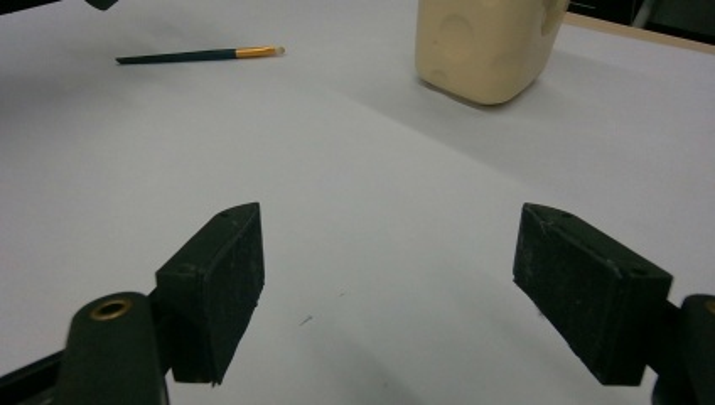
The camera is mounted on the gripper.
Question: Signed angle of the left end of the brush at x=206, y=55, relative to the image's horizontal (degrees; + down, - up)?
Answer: 4

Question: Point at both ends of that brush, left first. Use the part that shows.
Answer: x=117, y=61 and x=284, y=50

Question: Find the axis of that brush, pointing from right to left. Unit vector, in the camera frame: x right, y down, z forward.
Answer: [-1.00, 0.04, 0.05]

